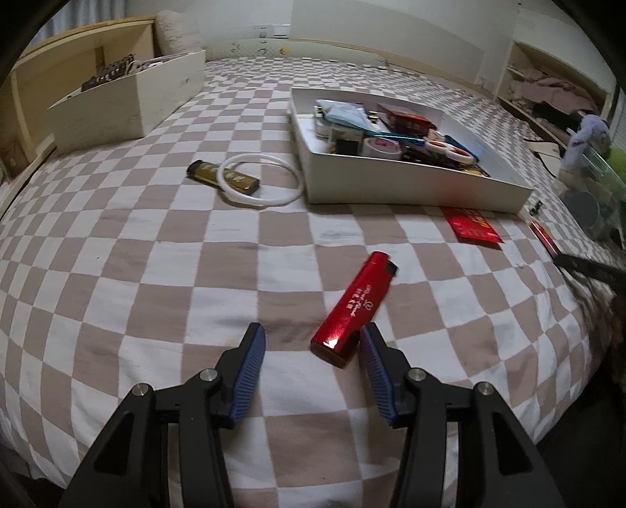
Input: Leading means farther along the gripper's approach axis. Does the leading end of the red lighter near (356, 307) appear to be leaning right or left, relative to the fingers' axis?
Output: right
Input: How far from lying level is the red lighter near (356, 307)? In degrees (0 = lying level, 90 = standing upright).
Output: 0 degrees
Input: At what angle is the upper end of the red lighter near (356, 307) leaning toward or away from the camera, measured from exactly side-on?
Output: 36 degrees away from the camera
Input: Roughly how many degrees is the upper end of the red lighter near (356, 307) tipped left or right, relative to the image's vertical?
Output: 33 degrees right
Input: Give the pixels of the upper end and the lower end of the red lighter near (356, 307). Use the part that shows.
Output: (388, 255) and (322, 358)
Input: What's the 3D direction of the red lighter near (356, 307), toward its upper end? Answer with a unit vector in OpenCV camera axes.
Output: (0.55, -0.58, 0.61)
